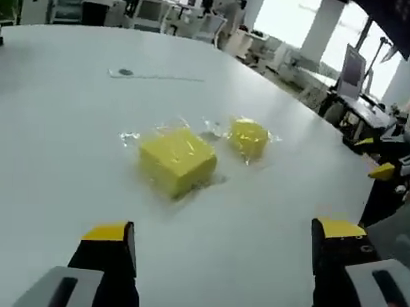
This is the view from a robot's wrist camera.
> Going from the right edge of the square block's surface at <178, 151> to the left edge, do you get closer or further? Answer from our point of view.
Closer.
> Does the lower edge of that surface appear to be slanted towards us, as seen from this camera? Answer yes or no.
Yes.
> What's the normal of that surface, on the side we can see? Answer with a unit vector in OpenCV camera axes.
x=0.27, y=-0.76, z=-0.60
